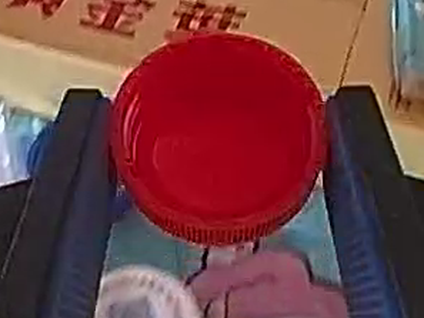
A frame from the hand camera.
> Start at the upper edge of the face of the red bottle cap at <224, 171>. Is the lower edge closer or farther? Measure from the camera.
closer
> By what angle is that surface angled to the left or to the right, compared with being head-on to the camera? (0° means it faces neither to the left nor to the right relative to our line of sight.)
left by 9°
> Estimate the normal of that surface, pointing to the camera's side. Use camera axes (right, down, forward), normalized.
(-0.16, -0.33, -0.93)
